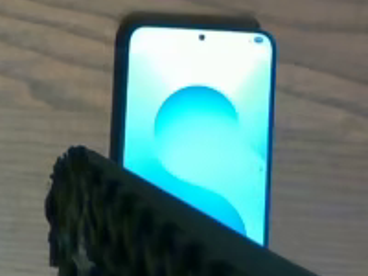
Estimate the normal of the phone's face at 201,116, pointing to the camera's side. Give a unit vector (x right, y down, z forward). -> [0.59, 0.21, -0.78]
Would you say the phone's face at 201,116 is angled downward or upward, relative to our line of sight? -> down
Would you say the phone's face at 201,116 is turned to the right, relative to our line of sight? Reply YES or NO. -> YES
